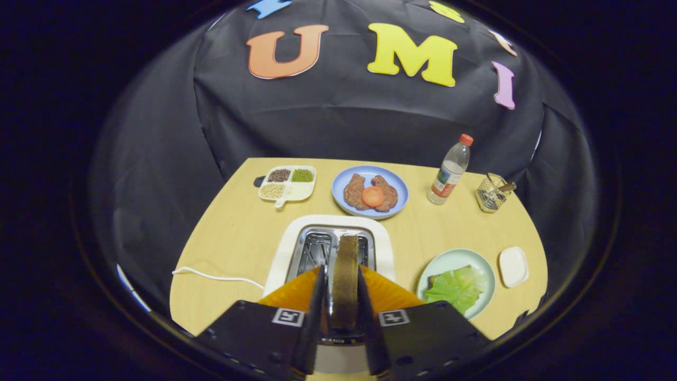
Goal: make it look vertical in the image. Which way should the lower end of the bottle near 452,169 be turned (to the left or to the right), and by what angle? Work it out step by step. Ends: lower 433,203; upper 466,134
Result: turn it 26 deg right
